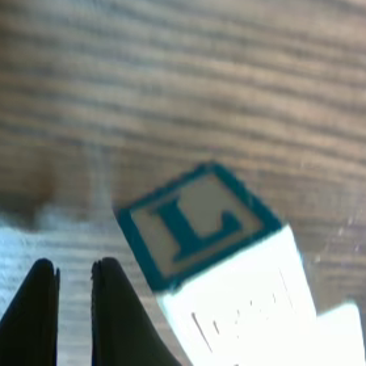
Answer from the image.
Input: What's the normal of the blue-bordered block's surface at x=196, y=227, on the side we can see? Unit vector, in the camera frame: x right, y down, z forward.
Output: x=-0.30, y=-0.77, z=-0.56
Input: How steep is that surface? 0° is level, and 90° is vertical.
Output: 86 deg
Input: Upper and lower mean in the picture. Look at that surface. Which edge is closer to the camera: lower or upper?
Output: the lower edge
